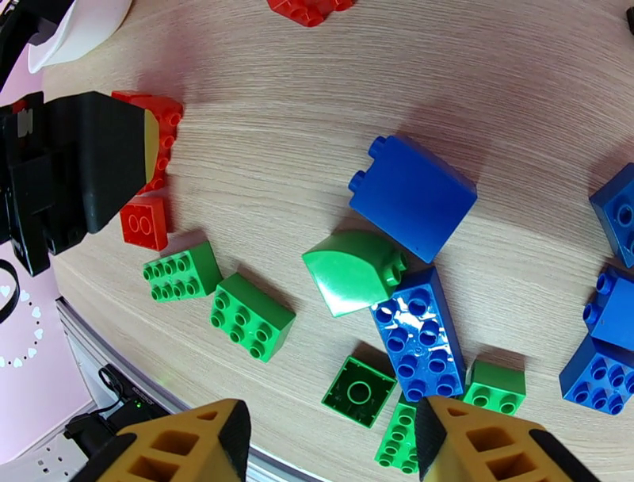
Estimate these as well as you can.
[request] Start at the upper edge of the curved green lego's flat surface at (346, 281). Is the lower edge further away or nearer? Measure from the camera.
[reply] Further away
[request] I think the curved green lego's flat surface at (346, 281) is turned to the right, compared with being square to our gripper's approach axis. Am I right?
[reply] No
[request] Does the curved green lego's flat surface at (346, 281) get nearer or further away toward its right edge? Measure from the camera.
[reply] Nearer
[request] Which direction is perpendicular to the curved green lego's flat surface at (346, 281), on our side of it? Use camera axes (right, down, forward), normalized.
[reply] x=-0.43, y=0.28, z=-0.86
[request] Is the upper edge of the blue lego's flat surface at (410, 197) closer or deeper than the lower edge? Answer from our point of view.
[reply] Closer
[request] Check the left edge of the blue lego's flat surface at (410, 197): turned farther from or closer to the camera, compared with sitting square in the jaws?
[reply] Farther
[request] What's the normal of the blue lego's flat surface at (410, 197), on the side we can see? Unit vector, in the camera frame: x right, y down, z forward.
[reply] x=-0.43, y=0.29, z=-0.86
